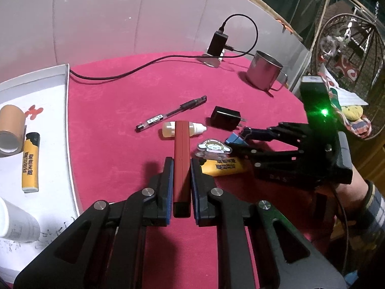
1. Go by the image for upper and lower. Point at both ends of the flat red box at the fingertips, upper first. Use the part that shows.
(182,120) and (181,218)
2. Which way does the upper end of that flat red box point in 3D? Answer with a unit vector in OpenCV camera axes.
x=-0.03, y=-0.88, z=0.47
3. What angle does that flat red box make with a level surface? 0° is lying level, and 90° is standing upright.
7°
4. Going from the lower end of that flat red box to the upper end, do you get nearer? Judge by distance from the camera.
no
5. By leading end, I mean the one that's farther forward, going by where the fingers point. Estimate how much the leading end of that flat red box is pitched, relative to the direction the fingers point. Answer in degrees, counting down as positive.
-39
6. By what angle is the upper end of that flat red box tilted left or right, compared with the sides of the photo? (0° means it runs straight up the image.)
right by 1°
